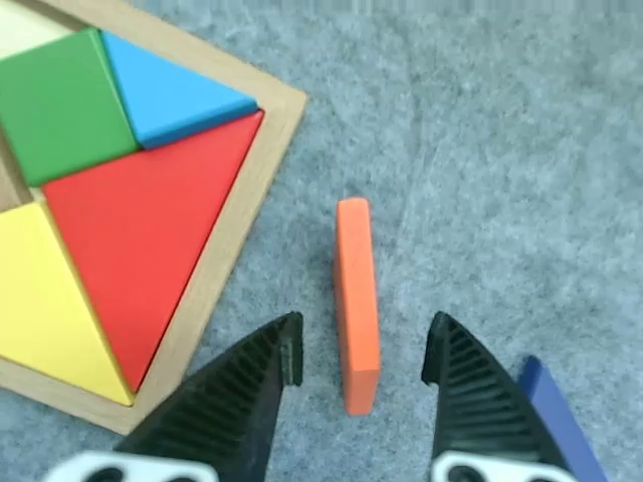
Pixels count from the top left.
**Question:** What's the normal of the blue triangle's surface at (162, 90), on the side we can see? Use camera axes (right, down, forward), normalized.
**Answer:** [0.10, 0.01, -0.99]

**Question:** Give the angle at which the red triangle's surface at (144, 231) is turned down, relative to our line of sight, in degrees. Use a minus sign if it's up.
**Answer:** 8

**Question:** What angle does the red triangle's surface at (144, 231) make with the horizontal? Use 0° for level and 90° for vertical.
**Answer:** 1°

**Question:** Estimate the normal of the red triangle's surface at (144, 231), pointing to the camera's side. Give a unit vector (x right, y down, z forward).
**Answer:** [0.05, 0.14, -0.99]

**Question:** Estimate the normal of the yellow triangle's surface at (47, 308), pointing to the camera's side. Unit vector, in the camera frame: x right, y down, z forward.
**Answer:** [0.03, 0.14, -0.99]

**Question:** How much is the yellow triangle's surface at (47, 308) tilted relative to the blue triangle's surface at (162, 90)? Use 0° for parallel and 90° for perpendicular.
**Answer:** 9°

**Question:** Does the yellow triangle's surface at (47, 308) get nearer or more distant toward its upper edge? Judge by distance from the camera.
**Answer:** Nearer

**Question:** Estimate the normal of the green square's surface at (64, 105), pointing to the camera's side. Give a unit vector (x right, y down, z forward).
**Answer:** [0.05, 0.11, -0.99]

